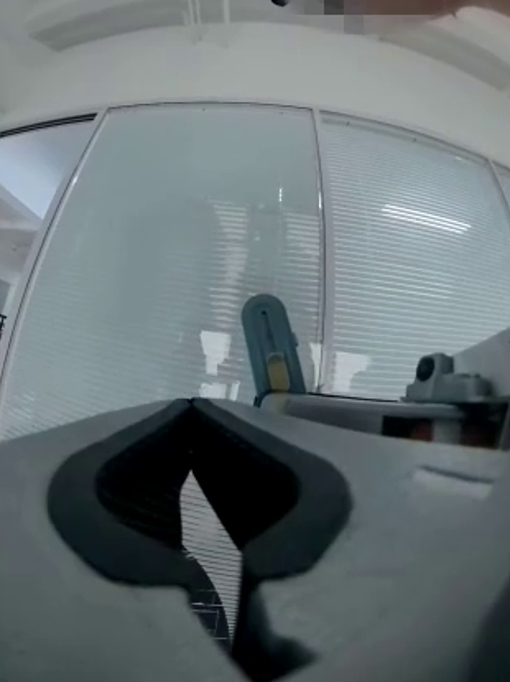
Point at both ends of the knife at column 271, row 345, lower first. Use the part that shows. column 283, row 399 and column 258, row 294
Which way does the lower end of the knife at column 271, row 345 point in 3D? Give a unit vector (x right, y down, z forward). x=0.21, y=0.96, z=-0.16
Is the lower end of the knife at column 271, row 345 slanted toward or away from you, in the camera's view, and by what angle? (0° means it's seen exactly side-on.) toward by 8°
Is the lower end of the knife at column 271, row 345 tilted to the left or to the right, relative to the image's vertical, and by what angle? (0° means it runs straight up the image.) right by 14°
